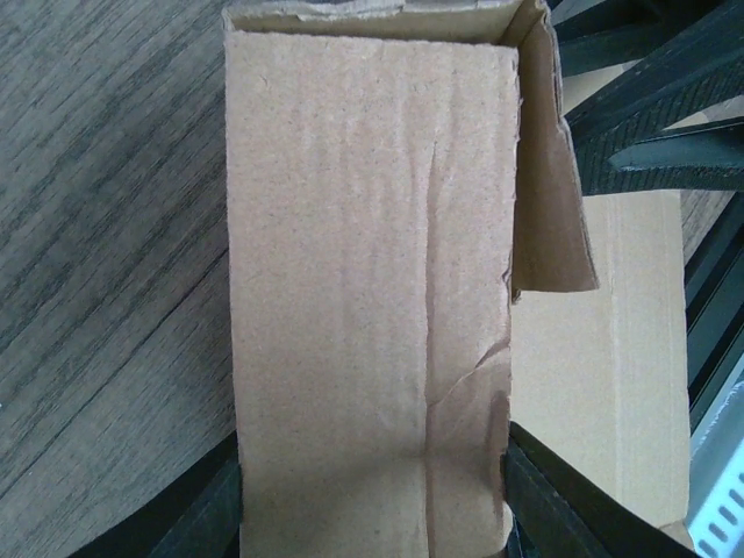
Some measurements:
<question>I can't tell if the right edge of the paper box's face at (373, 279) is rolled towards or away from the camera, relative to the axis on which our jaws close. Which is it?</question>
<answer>Away from the camera</answer>
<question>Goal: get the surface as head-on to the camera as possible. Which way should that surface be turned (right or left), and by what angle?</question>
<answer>Turn it left by 8 degrees</answer>
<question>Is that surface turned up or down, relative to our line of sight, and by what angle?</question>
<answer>Down by 2 degrees</answer>
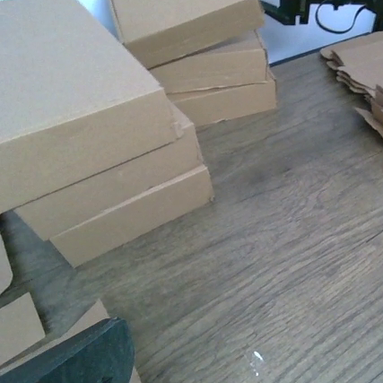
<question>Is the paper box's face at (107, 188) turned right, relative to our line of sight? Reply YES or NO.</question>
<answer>YES</answer>
